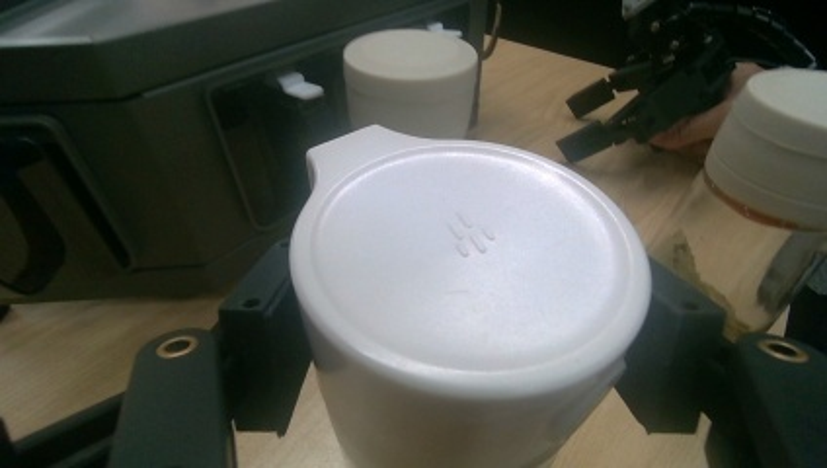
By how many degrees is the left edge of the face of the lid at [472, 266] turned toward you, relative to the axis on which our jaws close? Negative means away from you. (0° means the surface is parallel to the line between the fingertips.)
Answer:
1
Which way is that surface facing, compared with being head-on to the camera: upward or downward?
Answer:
Up.
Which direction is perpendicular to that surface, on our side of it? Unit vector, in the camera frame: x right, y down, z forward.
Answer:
(0.01, -0.69, -0.72)
